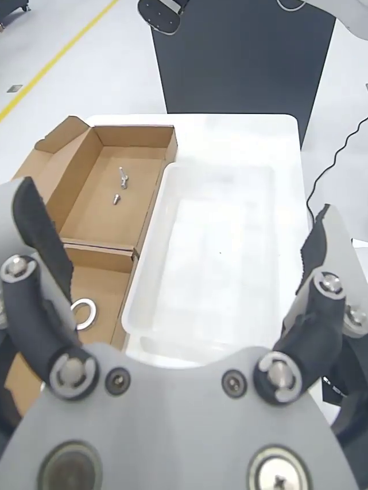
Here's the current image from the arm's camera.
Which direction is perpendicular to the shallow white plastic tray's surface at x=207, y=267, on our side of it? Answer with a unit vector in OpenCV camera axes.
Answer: [-0.12, -0.46, -0.88]
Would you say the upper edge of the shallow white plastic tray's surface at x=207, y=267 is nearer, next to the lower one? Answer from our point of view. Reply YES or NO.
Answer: NO
